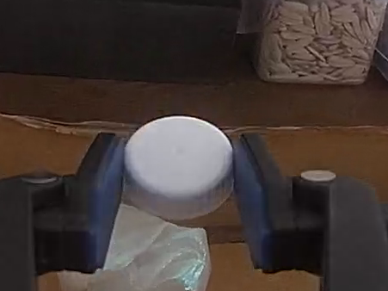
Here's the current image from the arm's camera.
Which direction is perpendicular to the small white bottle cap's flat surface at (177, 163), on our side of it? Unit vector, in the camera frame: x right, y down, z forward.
x=0.02, y=-0.43, z=-0.90
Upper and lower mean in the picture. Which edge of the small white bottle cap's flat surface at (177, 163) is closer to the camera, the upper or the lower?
Lower.
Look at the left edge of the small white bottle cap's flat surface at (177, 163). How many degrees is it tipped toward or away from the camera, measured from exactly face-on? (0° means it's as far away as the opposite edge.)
0°.
